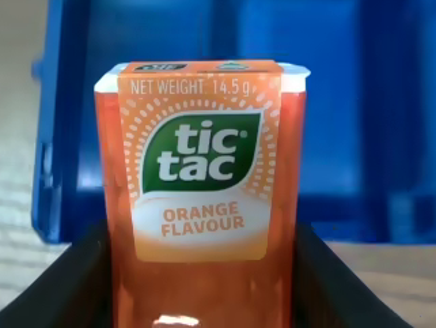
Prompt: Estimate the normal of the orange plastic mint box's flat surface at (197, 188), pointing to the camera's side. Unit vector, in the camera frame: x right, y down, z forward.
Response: x=0.06, y=0.21, z=-0.97

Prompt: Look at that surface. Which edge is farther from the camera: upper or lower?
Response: the lower edge

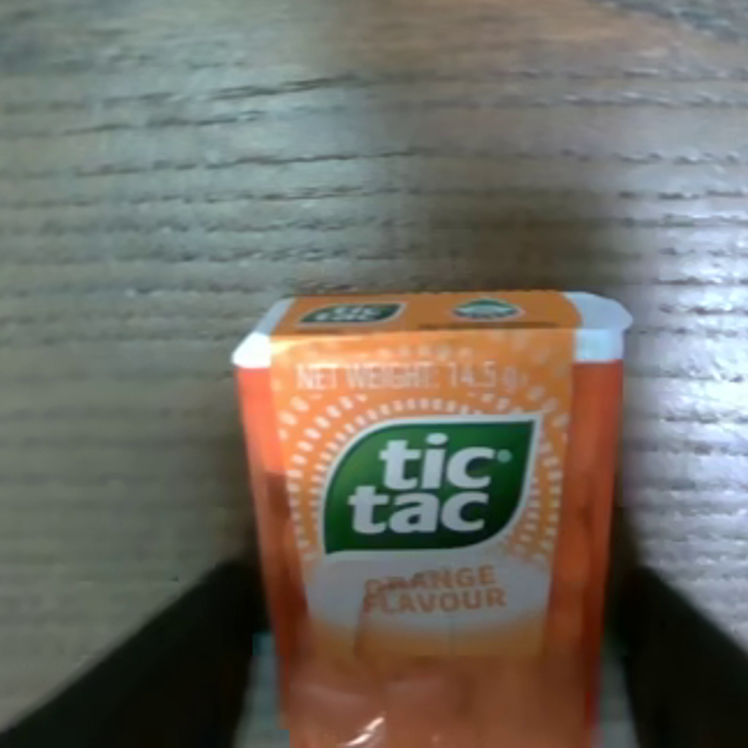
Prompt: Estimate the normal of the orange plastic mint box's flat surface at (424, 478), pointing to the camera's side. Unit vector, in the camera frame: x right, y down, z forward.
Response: x=-0.10, y=0.28, z=-0.95

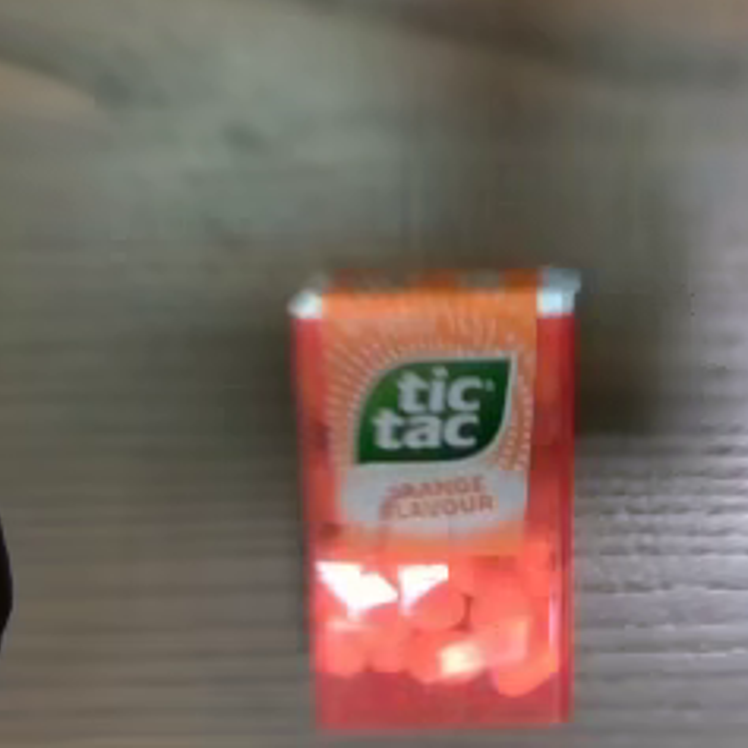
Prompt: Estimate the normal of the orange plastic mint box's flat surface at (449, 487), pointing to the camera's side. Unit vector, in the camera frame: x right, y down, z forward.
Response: x=-0.03, y=0.33, z=-0.94

